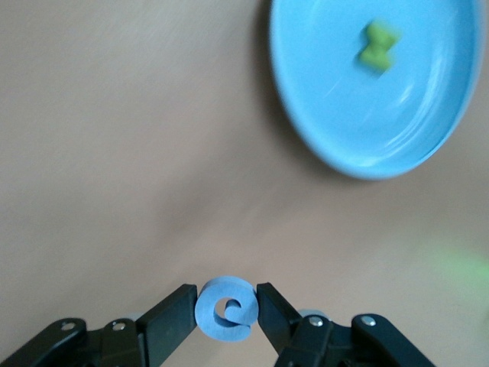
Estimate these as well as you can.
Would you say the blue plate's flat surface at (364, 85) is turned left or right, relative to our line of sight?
right
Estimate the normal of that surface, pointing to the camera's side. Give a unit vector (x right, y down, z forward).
(0.36, 0.11, -0.93)
